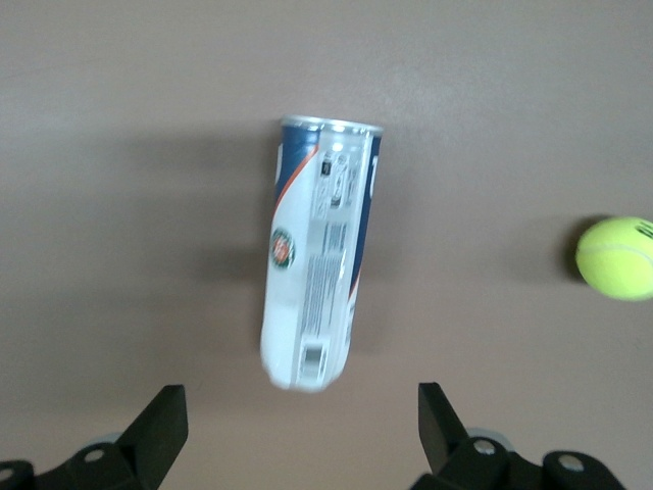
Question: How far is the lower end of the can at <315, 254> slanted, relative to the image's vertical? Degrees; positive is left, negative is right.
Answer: 5

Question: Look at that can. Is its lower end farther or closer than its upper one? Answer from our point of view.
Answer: Farther

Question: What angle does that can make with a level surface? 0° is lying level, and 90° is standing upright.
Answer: 0°

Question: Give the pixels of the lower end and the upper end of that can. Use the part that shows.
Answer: <303, 391> and <327, 118>

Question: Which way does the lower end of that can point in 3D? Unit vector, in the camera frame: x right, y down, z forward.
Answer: (-0.09, 0.95, 0.28)

